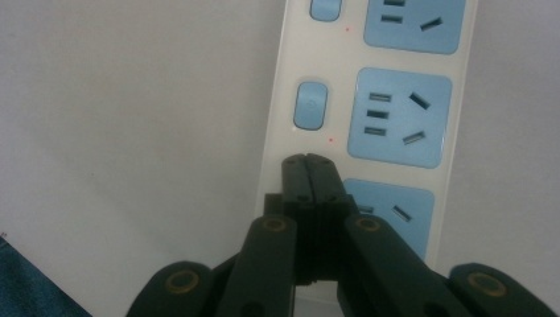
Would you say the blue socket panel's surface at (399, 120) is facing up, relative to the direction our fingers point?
Yep.
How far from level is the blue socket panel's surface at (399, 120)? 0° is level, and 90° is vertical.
1 degree.
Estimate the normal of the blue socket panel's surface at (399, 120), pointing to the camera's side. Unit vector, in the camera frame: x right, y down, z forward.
[-0.10, 0.00, -1.00]
